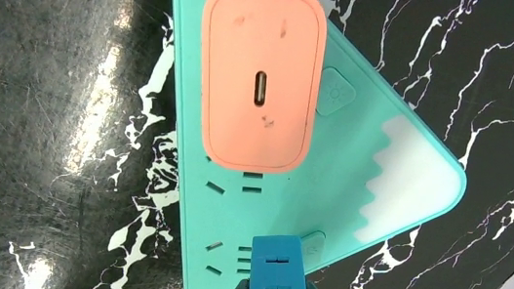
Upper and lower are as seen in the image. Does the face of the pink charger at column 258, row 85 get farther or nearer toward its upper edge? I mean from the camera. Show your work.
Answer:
Normal (right, down, forward): [-0.03, 0.30, -0.95]
Result: nearer
